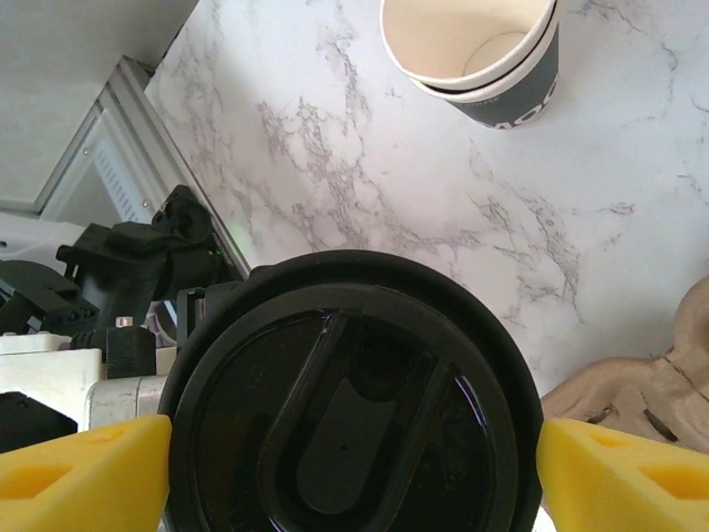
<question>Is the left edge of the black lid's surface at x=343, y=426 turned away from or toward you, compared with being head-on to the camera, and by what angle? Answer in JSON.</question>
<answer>{"direction": "away", "degrees": 4}</answer>
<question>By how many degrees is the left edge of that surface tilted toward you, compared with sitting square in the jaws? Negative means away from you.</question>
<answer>-2</answer>
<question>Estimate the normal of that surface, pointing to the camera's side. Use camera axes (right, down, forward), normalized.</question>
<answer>(-0.04, -0.07, -1.00)</answer>
